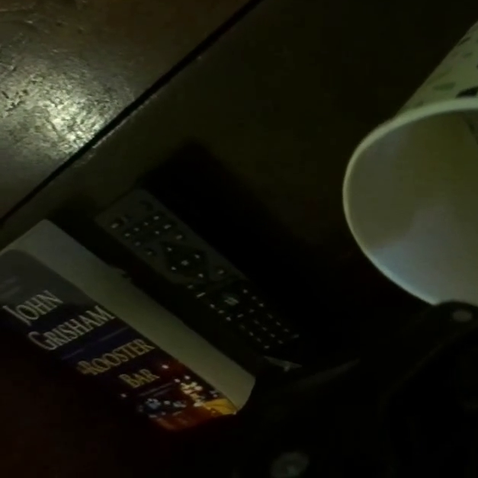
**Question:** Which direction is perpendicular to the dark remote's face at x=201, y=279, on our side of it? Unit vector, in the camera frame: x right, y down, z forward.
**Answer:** x=-0.45, y=0.65, z=-0.61

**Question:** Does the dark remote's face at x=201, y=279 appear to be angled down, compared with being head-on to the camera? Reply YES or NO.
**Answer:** YES

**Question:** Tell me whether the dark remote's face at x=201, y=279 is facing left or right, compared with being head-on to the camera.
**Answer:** left

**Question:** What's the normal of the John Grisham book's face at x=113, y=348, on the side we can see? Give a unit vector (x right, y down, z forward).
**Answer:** x=-0.44, y=0.64, z=-0.63

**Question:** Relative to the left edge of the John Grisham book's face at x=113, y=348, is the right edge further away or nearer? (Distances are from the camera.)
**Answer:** nearer

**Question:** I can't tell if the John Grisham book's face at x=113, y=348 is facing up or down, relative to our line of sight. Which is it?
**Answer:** down

